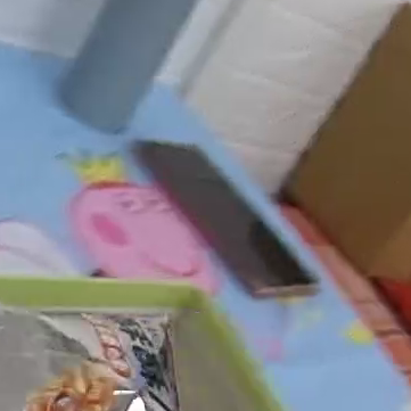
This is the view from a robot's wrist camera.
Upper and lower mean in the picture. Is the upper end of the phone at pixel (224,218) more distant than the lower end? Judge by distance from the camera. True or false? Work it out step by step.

Ends: upper (146,133); lower (300,306)
Axis, lower to upper (right, down, forward): (-0.61, -0.67, 0.43)
Result: True.

